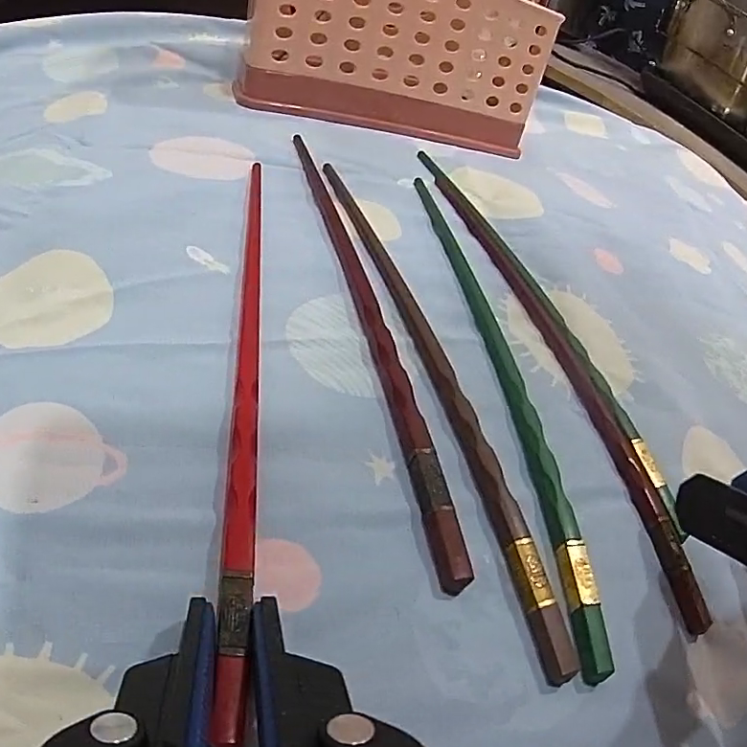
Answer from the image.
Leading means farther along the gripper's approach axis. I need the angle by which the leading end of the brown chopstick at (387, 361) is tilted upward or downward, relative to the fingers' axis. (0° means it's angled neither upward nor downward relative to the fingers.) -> Up by 40 degrees.
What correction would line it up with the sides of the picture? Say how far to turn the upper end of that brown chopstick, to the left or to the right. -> Turn it right by 20 degrees.
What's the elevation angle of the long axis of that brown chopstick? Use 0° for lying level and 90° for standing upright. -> 1 degree.
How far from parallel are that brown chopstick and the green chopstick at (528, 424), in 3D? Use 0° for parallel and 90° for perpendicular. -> 5 degrees.
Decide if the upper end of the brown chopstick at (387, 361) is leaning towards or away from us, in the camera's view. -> Away.
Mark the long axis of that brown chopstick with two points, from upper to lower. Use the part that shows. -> (294, 136) and (459, 593)
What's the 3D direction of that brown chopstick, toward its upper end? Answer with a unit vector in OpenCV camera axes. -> (-0.24, -0.73, 0.64)
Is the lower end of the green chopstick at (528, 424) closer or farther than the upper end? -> Closer.
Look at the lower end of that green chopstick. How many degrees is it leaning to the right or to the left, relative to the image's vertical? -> Right by 21 degrees.
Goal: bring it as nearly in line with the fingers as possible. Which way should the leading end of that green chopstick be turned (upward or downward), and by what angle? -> Turn it down by 39 degrees.
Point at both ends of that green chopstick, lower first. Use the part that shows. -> (603, 683) and (414, 179)
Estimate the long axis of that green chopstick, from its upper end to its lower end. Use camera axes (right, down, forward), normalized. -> (0.16, 0.72, -0.67)
